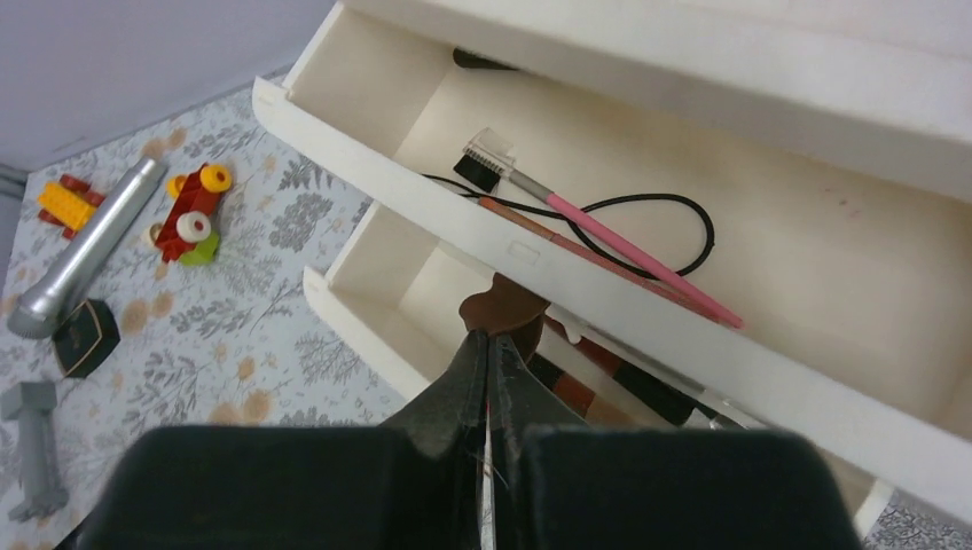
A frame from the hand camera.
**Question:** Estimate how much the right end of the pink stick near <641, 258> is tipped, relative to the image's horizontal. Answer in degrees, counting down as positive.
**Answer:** 34

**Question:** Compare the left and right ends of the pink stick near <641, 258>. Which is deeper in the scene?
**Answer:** The left end.

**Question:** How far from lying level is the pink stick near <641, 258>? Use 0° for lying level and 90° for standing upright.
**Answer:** 5 degrees.

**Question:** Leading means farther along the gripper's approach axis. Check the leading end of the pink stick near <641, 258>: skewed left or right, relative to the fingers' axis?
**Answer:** Left.

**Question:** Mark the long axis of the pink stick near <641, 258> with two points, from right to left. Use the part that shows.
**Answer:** <742, 325> and <548, 196>

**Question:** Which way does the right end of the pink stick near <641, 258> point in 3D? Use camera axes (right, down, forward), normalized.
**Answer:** x=0.74, y=0.57, z=-0.37

